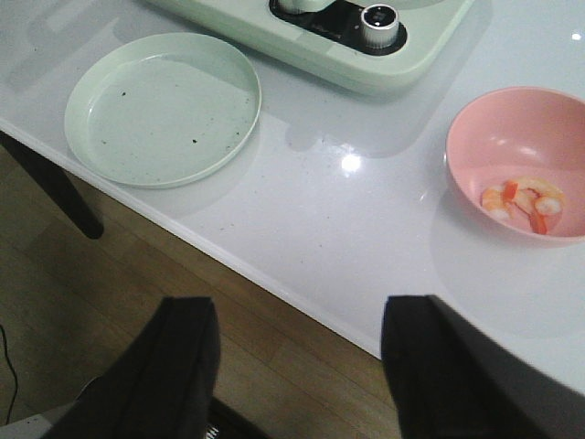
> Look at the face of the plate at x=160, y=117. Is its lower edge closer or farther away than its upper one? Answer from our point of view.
Closer
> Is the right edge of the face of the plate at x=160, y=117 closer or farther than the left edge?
Closer
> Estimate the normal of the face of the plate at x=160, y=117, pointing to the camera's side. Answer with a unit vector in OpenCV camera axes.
[-0.07, -0.46, -0.89]
